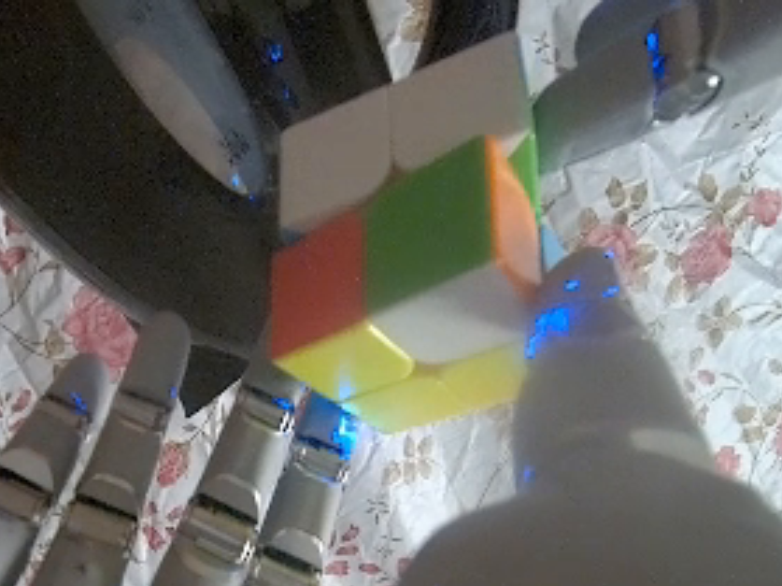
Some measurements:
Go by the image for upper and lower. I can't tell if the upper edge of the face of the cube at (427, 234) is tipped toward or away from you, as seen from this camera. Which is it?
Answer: away from me
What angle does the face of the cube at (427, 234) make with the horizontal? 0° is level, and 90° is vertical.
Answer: 37°
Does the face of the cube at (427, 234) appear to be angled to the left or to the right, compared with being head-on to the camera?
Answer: to the left
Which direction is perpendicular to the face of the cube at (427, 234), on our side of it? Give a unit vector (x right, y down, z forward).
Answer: [-0.45, -0.47, -0.76]
